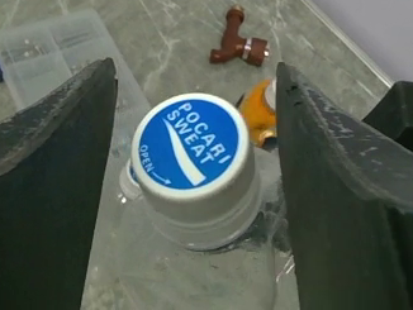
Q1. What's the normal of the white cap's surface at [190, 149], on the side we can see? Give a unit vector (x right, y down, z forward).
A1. [-0.12, -0.42, -0.90]

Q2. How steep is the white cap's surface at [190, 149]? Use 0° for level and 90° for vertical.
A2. 24 deg

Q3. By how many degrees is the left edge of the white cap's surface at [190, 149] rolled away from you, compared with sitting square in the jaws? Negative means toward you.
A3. 6

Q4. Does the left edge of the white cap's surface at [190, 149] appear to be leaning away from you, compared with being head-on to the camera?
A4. yep

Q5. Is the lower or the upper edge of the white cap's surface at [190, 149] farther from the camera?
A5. the upper edge

